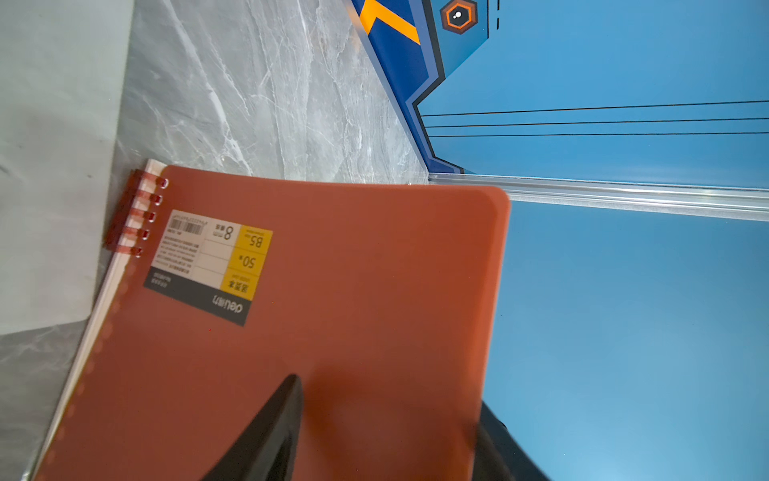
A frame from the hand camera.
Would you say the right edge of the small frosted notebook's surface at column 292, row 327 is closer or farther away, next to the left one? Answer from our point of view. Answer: Closer.
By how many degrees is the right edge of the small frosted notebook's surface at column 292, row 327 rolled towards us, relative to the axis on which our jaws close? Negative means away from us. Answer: 21
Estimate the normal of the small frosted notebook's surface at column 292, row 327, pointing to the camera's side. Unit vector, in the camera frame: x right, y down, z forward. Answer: (-0.33, -0.24, -0.91)
